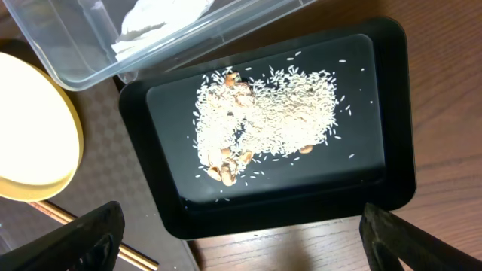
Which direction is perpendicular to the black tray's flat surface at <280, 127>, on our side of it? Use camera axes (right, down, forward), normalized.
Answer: x=-0.09, y=0.30, z=-0.95
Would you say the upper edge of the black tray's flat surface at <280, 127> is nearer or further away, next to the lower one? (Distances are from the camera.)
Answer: Nearer.
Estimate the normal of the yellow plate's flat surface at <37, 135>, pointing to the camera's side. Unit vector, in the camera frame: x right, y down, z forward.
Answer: x=-0.09, y=0.28, z=-0.95
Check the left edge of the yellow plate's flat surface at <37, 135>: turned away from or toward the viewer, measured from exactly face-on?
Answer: Away.
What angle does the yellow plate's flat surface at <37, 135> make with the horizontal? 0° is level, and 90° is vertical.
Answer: 1 degree.
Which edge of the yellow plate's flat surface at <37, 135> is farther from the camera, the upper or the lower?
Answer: Lower.
